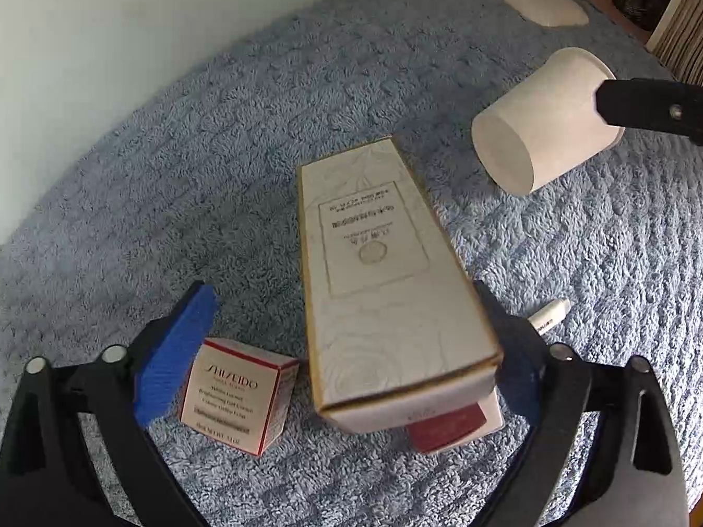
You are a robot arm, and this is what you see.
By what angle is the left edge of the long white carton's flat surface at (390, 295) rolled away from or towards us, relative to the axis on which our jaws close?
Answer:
away by 16°
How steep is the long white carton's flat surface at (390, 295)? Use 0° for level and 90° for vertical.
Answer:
27°
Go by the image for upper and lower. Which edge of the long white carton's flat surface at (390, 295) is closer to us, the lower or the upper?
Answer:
lower
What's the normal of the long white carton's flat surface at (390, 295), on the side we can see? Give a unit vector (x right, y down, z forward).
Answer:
(-0.23, -0.60, -0.76)
